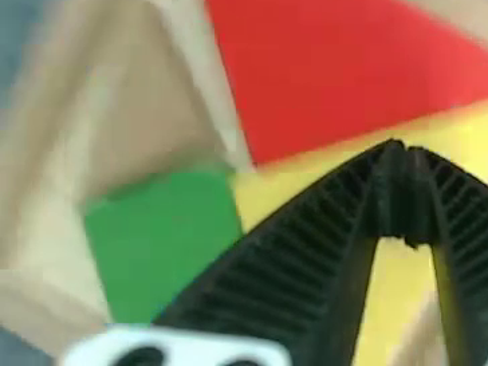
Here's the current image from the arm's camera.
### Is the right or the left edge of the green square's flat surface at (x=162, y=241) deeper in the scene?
Left

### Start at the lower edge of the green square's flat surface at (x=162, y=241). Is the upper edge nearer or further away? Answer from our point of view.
Nearer

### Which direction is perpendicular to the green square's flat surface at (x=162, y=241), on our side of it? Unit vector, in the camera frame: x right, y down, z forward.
[-0.37, 0.23, -0.90]

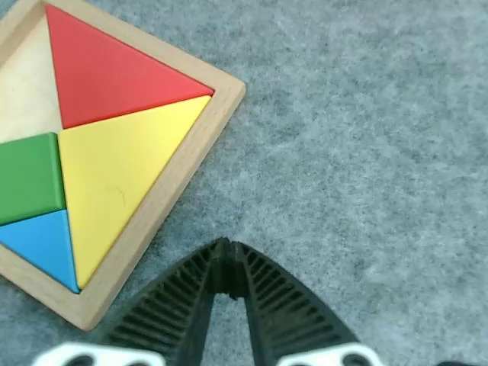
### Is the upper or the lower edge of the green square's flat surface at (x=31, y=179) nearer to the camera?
Lower

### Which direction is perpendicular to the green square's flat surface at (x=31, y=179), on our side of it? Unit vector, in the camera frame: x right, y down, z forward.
[-0.05, -0.26, -0.97]

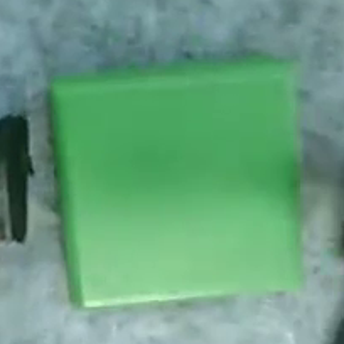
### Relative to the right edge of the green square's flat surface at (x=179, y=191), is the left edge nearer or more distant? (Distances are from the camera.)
Nearer

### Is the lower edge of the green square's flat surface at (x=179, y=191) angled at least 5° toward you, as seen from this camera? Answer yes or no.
No

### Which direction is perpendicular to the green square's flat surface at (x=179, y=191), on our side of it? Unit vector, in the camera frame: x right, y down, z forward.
[0.17, 0.33, -0.93]

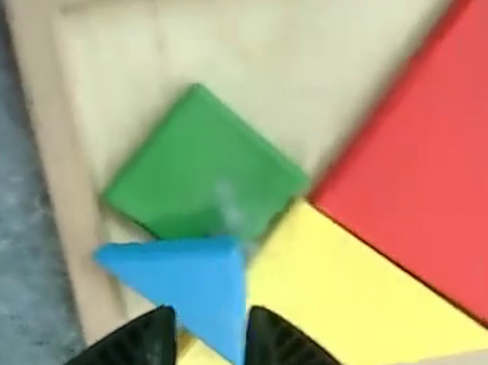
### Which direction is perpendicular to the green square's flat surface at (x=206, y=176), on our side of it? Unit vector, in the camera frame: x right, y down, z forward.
[0.08, 0.19, -0.98]

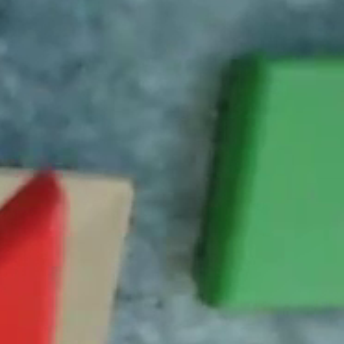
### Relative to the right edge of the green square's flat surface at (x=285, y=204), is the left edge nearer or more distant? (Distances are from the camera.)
Nearer

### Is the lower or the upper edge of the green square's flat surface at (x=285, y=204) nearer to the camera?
Upper

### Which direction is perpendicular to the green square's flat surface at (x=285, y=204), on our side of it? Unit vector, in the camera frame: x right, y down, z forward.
[0.43, 0.17, -0.89]

